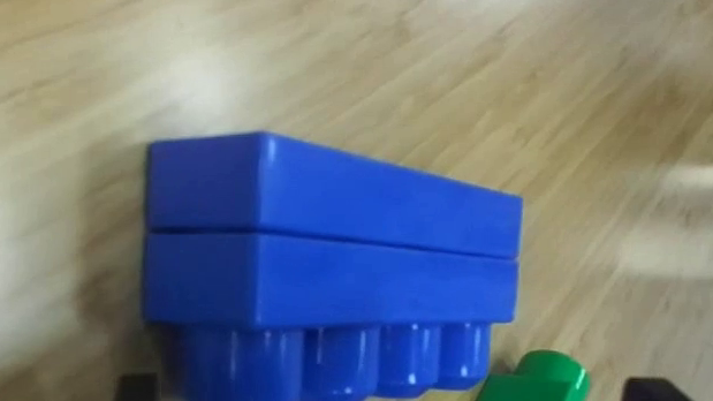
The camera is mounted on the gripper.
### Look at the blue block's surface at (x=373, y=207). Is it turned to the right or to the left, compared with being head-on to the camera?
right

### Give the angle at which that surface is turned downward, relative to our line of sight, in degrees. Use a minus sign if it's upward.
2

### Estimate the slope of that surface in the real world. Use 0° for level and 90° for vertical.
2°

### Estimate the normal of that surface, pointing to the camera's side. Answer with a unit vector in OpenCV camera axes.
[0.84, 0.02, -0.55]

